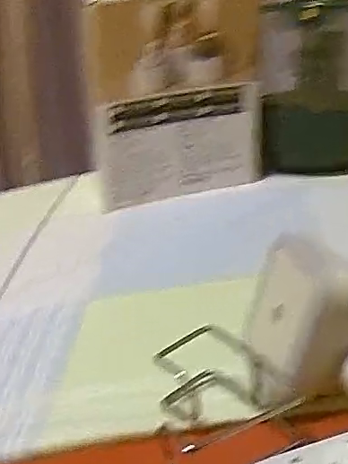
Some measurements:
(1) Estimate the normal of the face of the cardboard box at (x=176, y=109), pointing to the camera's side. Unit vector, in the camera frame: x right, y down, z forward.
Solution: x=0.17, y=0.31, z=-0.93
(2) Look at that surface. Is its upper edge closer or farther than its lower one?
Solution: closer
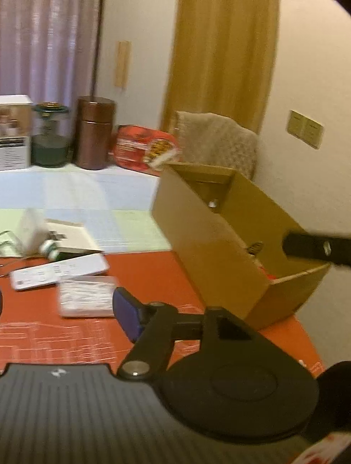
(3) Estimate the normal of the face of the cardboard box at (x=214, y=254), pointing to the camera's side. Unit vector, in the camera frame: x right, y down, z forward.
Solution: x=-0.85, y=0.07, z=-0.53
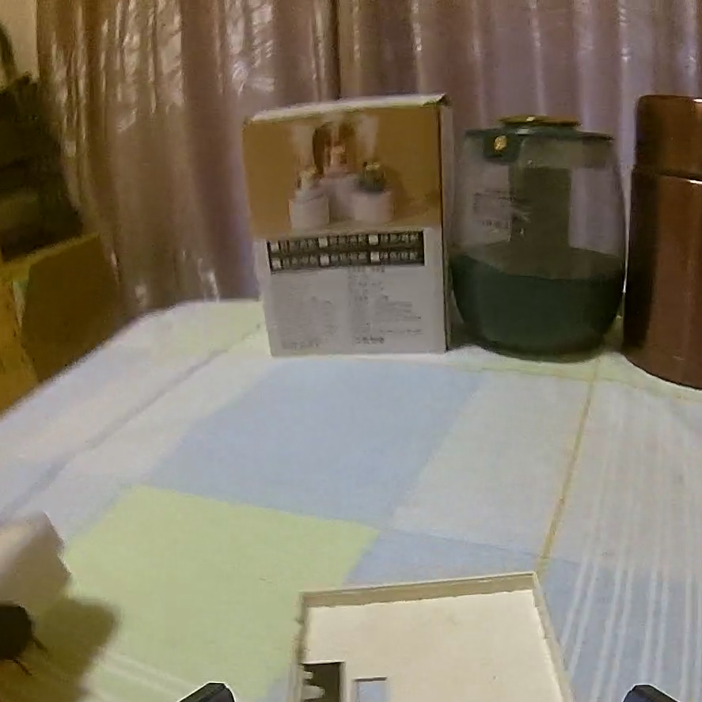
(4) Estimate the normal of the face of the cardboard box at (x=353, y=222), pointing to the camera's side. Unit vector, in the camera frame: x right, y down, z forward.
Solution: x=-0.22, y=0.35, z=-0.91
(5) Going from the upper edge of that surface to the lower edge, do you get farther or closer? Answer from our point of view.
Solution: farther
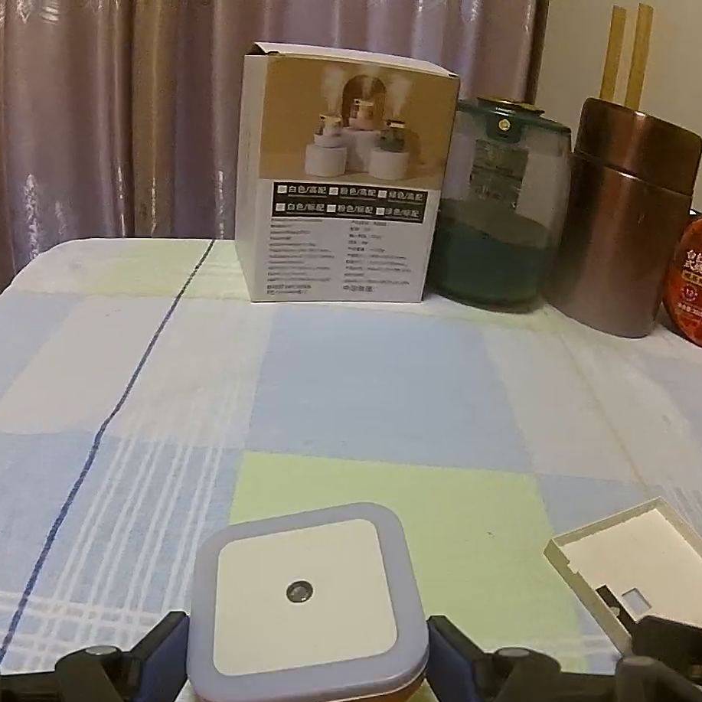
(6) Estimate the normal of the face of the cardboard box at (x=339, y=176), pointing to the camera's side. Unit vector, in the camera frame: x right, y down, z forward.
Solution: x=0.24, y=0.48, z=-0.84
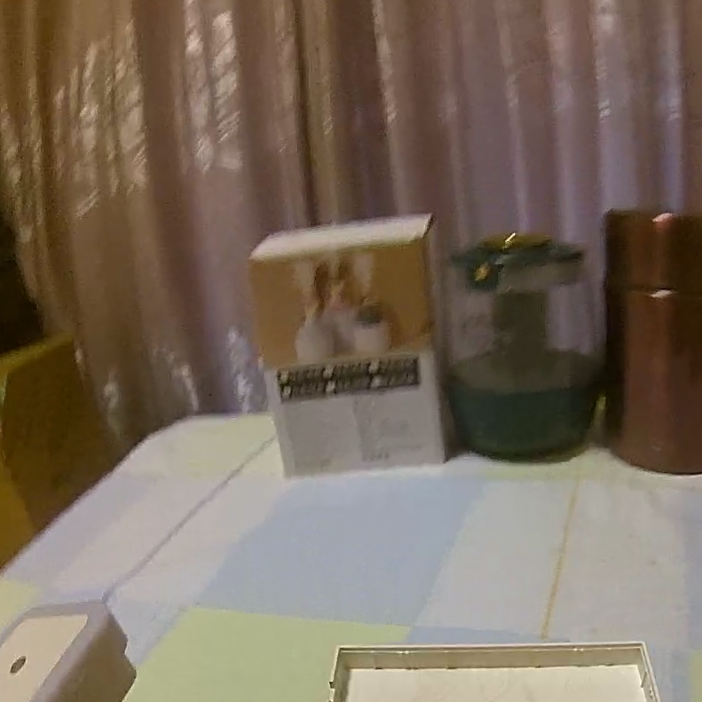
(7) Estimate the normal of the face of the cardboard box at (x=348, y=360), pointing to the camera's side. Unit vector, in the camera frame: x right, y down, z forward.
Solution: x=-0.17, y=0.26, z=-0.95
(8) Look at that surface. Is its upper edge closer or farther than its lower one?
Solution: closer
